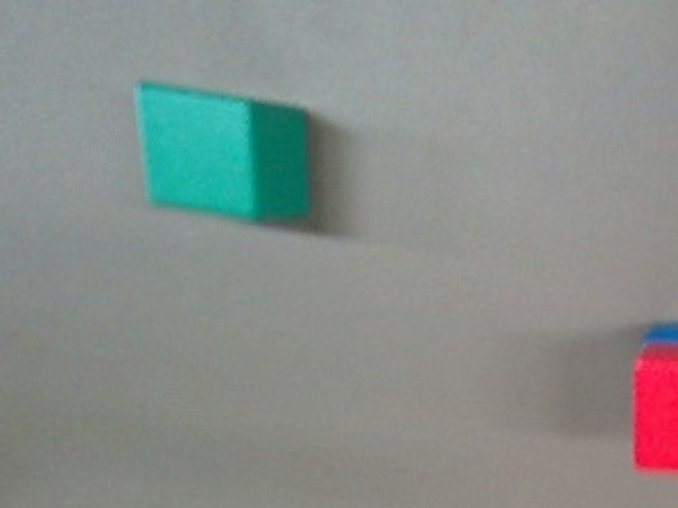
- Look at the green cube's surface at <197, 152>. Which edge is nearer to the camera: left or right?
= Right.
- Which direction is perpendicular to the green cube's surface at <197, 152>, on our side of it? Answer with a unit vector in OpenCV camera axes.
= [-0.41, 0.09, -0.91]
